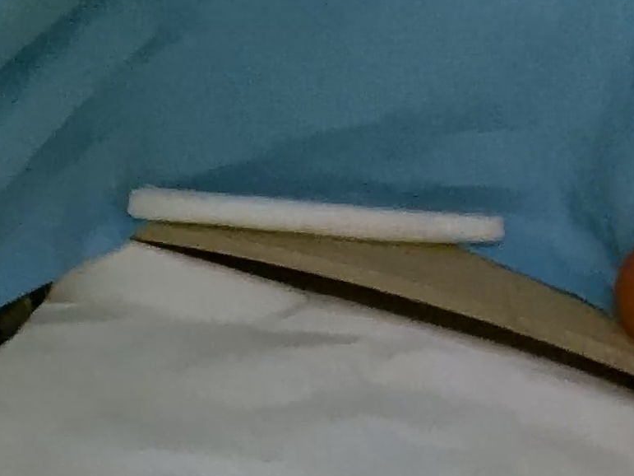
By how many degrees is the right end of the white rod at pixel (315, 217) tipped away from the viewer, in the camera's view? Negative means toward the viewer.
2
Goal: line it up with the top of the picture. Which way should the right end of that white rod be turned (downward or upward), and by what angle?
Turn it up by 5°
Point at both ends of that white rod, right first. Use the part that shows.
(502, 243) and (127, 210)
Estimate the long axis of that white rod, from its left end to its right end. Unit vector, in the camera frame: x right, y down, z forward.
(0.99, 0.10, 0.04)
